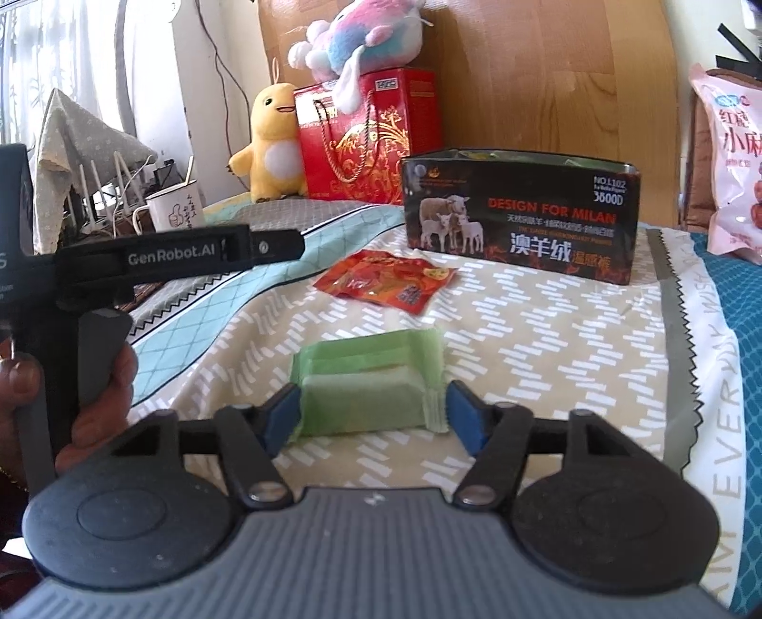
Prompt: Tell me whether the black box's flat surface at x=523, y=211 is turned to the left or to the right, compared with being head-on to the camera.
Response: Left.

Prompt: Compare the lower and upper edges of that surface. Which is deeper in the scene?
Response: Lower.

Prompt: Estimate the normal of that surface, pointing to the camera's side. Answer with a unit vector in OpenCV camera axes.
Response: (-0.57, 0.44, -0.70)

